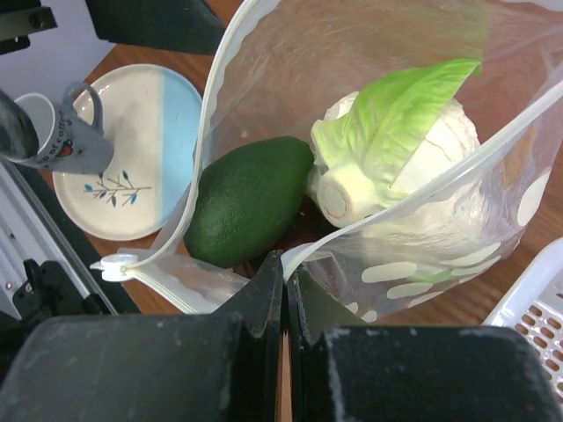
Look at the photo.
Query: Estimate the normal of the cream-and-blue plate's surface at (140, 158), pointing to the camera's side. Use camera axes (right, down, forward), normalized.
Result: (-0.25, -0.15, -0.96)
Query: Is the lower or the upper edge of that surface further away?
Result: Upper
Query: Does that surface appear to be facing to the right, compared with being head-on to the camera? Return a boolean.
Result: False
